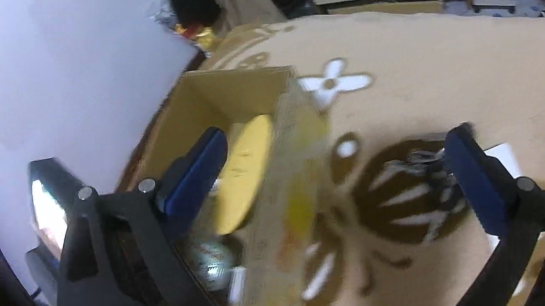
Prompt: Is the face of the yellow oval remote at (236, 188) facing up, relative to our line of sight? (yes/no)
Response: yes

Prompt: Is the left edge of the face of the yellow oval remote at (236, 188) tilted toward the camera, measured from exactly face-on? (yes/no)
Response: no

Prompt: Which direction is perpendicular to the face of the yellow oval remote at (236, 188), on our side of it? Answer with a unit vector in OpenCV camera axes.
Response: [-0.51, -0.37, -0.78]

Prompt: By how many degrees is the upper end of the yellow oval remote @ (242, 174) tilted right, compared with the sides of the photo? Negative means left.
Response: 21

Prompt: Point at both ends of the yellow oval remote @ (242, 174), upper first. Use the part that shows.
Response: (266, 114) and (220, 234)

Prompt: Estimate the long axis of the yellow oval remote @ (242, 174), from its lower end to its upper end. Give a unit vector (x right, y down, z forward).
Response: [0.34, -0.91, 0.25]

